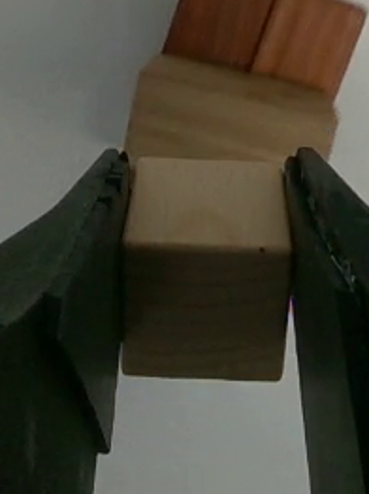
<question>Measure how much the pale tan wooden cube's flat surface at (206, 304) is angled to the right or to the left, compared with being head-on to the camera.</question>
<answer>3° left</answer>
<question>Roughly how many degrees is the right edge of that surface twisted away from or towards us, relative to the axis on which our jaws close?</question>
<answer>2° towards</answer>
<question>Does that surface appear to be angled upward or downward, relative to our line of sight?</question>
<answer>down</answer>
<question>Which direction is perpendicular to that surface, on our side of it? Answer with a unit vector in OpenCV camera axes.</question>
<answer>(-0.07, 0.59, -0.81)</answer>
